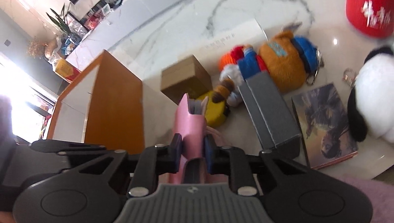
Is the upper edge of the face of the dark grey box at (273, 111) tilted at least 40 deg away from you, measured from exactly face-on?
no
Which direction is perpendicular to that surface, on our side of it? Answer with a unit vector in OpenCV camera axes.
x=-0.45, y=-0.46, z=-0.76
